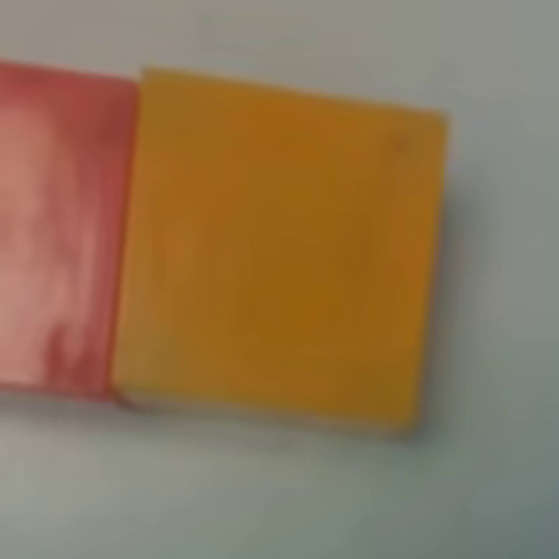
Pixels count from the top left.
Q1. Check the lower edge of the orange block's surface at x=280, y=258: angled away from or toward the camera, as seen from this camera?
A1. Toward the camera.

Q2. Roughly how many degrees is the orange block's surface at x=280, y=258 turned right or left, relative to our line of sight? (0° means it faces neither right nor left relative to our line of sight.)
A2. 4 degrees right.

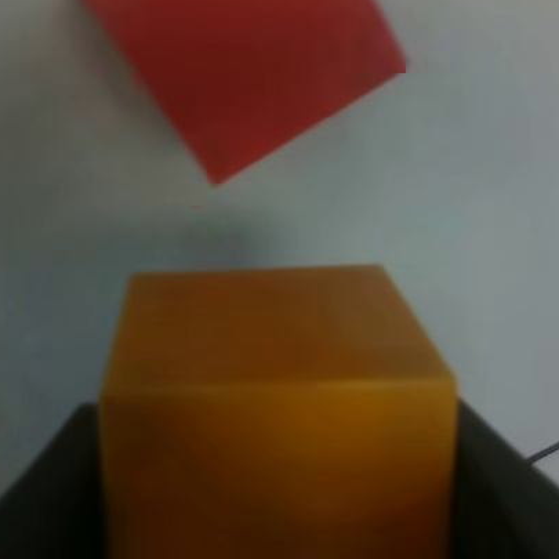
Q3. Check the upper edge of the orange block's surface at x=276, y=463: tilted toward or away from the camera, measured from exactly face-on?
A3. Toward the camera.

